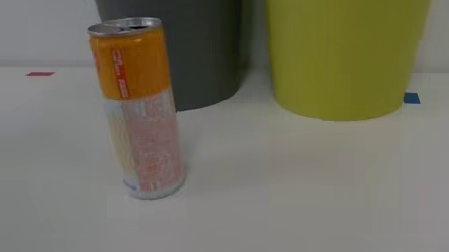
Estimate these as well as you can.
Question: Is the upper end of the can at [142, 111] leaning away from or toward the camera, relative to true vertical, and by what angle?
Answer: Toward by 1 degree.

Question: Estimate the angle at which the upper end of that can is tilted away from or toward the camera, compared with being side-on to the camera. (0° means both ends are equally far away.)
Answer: Toward by 23 degrees.

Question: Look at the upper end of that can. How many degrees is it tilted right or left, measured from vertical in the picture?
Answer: Left by 9 degrees.

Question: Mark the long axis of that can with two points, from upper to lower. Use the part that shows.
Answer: [127, 18] and [155, 198]

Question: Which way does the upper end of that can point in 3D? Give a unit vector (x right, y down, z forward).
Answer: (-0.04, -0.91, -0.42)

